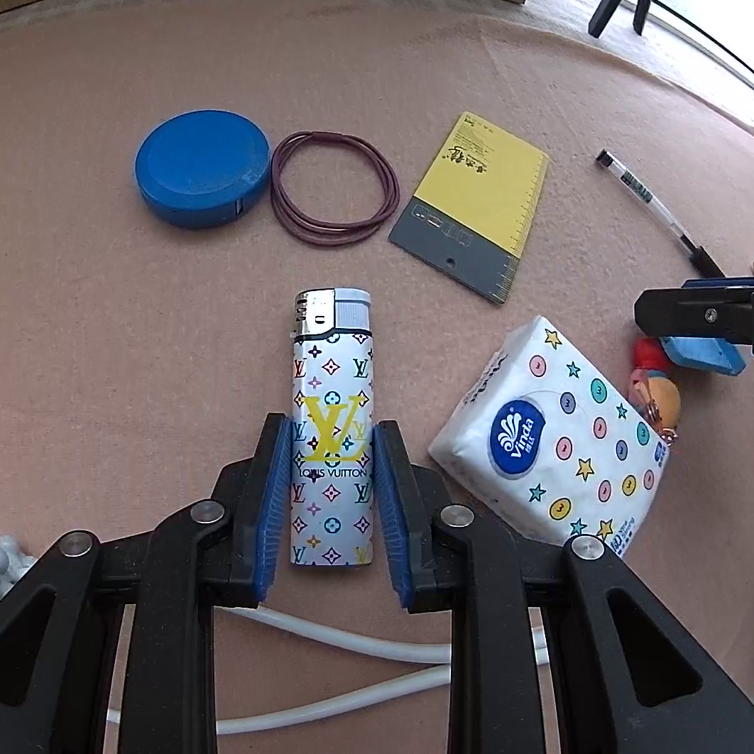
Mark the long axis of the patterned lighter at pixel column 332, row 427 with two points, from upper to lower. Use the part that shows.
column 330, row 288 and column 334, row 566
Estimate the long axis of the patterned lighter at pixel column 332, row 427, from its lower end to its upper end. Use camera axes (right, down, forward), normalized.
(-0.04, -0.98, 0.17)
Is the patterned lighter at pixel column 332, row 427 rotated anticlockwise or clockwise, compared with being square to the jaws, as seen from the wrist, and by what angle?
Anticlockwise by 1°
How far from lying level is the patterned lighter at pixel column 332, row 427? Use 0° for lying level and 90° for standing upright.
3°
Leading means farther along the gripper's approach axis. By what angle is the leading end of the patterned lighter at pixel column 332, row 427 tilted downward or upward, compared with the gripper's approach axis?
Up by 57°
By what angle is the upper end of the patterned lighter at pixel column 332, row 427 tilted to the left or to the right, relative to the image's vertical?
Left by 1°
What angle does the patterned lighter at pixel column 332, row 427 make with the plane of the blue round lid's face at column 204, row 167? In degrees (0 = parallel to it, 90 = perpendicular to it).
2°
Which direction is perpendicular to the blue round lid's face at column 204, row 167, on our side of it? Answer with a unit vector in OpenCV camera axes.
(0.25, -0.21, -0.94)
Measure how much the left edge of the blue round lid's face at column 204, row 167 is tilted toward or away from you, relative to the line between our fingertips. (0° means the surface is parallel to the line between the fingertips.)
Toward by 8°
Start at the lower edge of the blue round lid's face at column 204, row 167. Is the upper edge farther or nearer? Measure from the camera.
Farther
